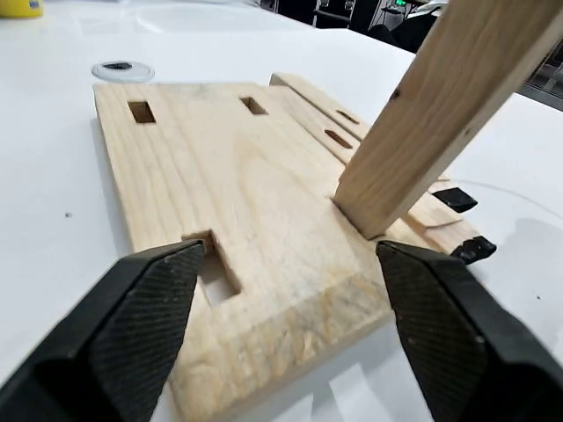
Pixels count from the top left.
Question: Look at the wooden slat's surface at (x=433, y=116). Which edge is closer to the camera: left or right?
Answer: the right edge

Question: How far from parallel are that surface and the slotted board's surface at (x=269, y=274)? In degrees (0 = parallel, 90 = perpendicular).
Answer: 83 deg

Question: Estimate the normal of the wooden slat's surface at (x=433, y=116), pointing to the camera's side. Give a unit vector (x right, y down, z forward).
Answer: x=-0.78, y=0.15, z=-0.61

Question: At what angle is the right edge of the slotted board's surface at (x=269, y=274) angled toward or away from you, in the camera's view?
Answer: 14 deg away from me

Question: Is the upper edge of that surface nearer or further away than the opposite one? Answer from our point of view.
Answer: further away

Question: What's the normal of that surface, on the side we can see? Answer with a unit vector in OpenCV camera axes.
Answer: x=0.24, y=-0.70, z=-0.67

